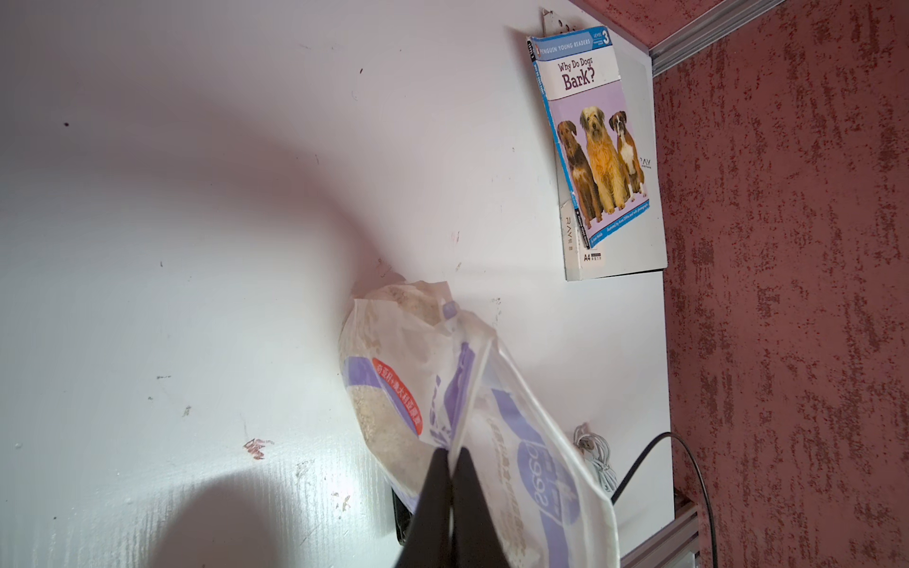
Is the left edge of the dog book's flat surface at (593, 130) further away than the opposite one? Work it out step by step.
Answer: Normal (right, down, forward): x=0.48, y=0.00, z=-0.88
Result: no
